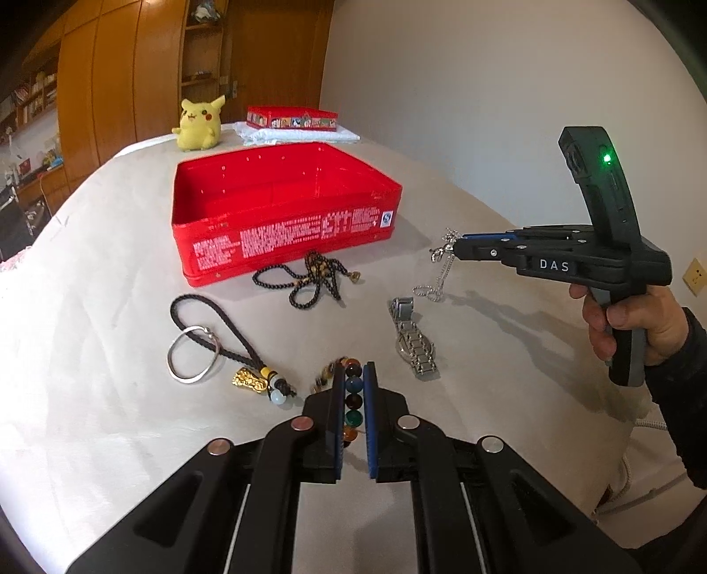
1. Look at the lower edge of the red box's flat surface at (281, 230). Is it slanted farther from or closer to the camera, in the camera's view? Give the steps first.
Normal (right, down, forward): x=0.51, y=0.61, z=-0.60
Result: farther from the camera
